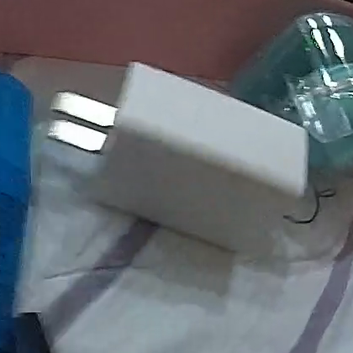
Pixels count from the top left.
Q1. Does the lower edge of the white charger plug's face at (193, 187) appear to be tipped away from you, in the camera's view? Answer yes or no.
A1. yes

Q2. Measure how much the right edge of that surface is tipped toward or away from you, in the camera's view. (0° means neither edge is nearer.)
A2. toward by 9°

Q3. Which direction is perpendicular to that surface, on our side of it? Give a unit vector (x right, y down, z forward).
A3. x=-0.12, y=0.73, z=-0.67

